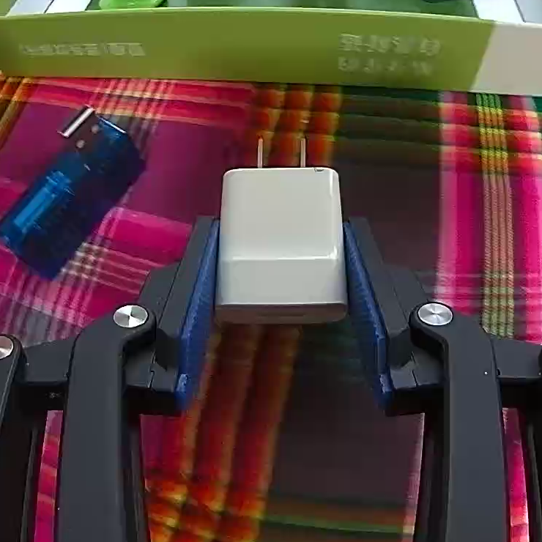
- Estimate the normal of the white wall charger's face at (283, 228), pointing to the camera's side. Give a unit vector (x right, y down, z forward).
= x=-0.04, y=-0.37, z=-0.93
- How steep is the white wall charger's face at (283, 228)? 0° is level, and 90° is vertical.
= 4°
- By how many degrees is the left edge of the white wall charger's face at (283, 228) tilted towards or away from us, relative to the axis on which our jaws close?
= 2° away from us
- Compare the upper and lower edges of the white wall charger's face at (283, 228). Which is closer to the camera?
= the lower edge
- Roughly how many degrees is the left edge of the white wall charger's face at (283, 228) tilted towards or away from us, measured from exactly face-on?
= 1° away from us
